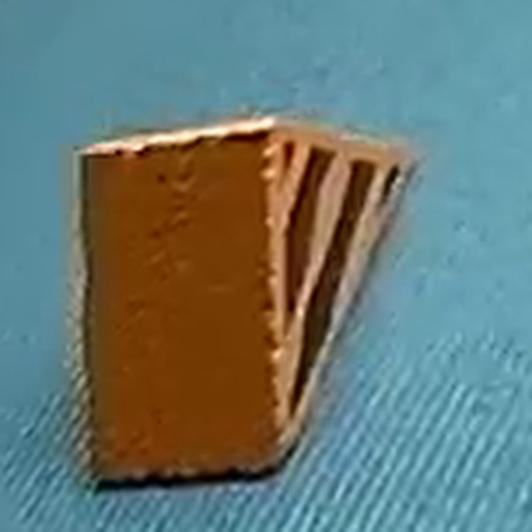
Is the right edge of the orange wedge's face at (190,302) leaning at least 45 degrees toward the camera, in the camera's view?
Nope
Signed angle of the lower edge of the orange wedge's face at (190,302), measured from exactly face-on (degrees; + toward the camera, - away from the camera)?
2
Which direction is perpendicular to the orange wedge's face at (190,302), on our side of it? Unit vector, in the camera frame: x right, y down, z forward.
x=-0.49, y=-0.05, z=-0.87
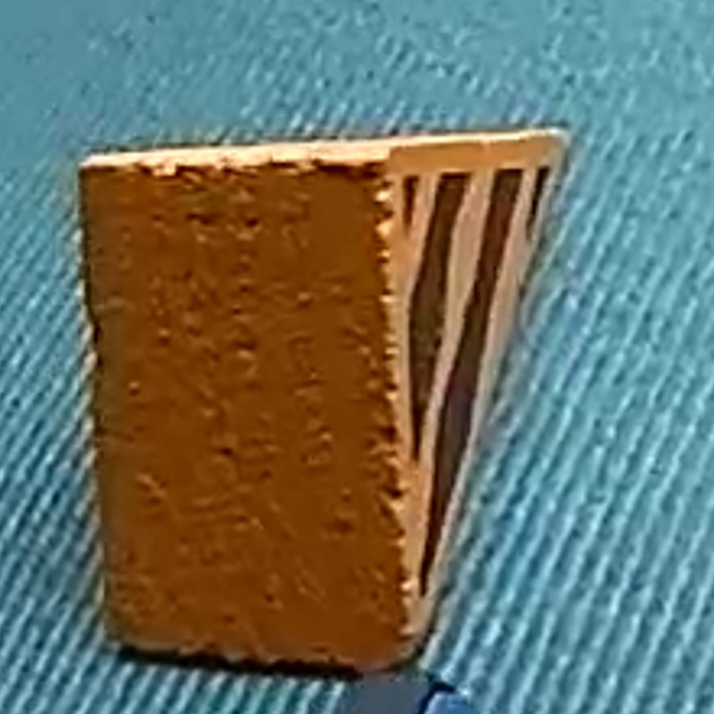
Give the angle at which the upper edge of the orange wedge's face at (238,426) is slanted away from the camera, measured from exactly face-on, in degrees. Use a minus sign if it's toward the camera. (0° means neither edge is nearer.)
-11
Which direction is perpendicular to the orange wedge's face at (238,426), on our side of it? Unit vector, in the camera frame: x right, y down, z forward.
x=-0.44, y=0.13, z=-0.89
